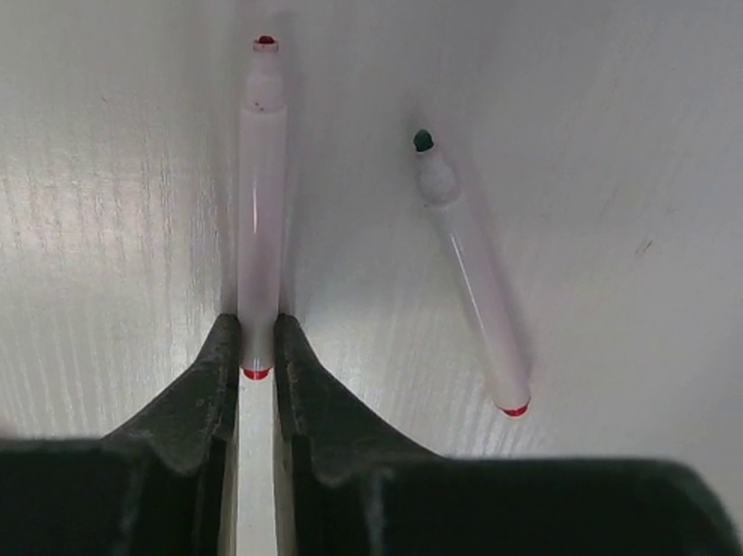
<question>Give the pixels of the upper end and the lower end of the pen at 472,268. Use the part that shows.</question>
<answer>424,130 and 523,415</answer>
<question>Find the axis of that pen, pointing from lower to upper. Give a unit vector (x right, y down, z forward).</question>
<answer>x=-0.34, y=-0.74, z=-0.58</answer>
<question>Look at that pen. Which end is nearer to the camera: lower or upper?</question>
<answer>Upper.</answer>
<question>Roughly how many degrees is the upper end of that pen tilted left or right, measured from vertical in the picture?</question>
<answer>Left by 19°.</answer>
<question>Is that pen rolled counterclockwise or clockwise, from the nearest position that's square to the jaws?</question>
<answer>Counterclockwise.</answer>
